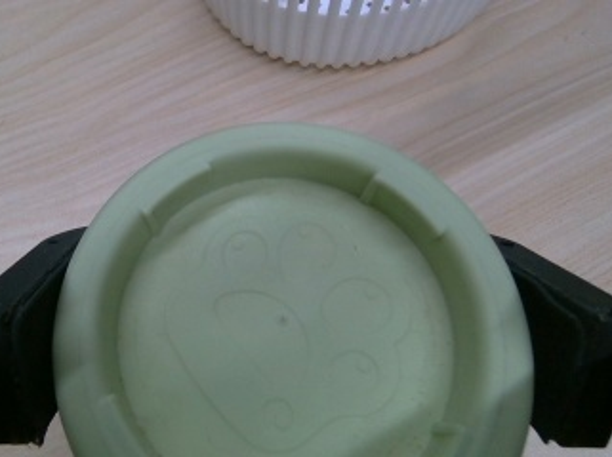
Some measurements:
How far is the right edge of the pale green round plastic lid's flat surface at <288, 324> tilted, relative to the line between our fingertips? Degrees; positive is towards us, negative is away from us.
1
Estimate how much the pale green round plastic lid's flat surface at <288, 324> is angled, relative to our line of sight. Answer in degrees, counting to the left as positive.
-6
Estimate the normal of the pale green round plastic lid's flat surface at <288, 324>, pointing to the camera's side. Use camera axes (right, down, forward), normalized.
(0.13, -0.32, -0.94)
